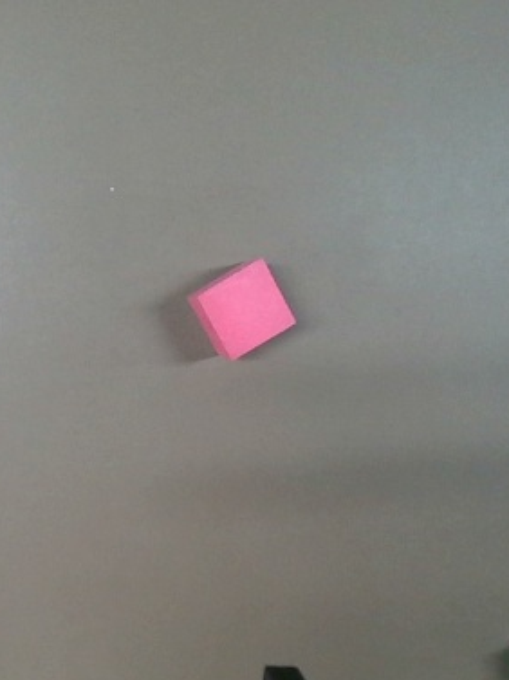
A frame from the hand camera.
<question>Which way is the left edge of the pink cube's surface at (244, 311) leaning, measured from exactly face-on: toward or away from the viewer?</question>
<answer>Toward.</answer>
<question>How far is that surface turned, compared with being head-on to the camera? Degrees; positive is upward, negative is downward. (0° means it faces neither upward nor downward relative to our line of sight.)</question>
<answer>0</answer>
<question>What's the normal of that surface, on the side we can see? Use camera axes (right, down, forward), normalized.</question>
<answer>x=0.18, y=0.05, z=-0.98</answer>
